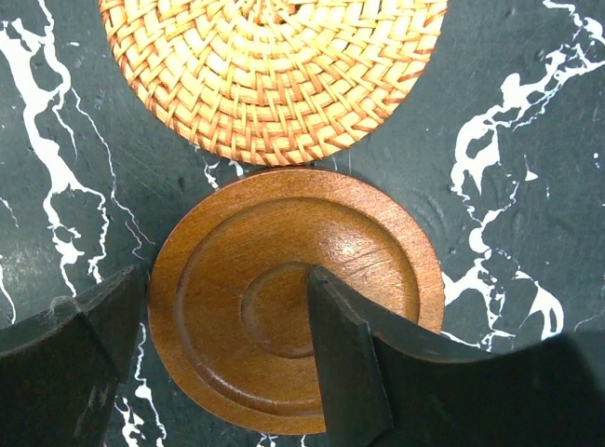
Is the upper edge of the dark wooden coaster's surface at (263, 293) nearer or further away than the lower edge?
Nearer.
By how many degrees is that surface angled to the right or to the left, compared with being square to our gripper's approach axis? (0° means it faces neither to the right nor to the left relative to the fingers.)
4° left.
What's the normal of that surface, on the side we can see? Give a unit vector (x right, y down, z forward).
(0.09, 0.29, -0.95)
